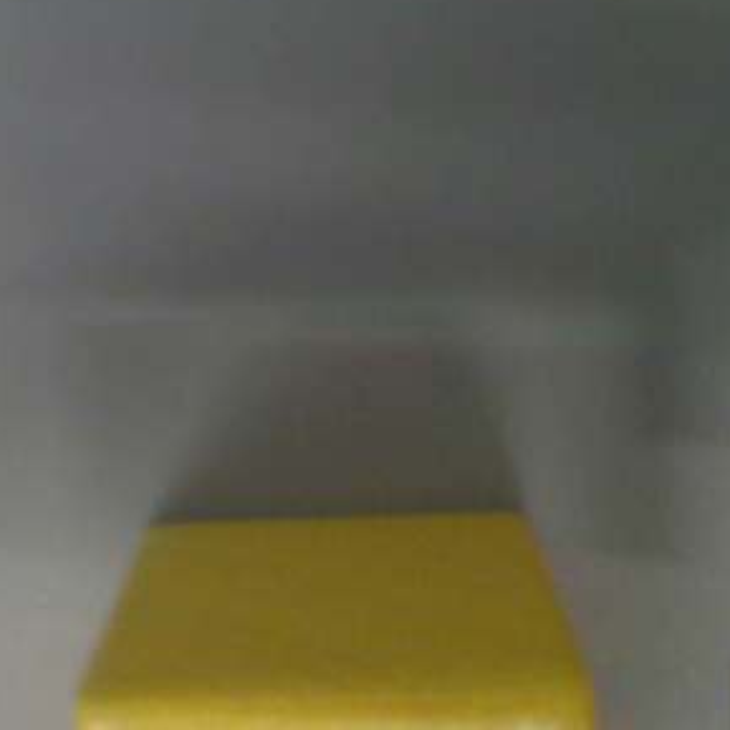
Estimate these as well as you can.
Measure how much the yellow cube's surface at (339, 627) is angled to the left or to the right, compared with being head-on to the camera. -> Left by 6°.
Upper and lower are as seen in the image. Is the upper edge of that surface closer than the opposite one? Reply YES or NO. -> NO
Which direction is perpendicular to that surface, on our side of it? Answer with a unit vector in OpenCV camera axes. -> [-0.04, -0.97, -0.24]
